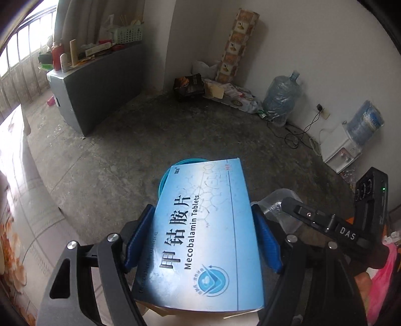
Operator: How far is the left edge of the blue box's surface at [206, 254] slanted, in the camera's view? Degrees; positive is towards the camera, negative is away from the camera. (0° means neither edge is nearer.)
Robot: -7
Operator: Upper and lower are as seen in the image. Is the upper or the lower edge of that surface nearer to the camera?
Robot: Lower.
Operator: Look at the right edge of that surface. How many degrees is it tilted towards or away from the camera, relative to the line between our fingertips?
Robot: 9 degrees towards.
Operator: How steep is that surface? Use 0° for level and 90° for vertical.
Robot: 33 degrees.
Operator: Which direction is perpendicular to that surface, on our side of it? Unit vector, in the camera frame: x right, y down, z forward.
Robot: x=-0.14, y=-0.86, z=-0.49
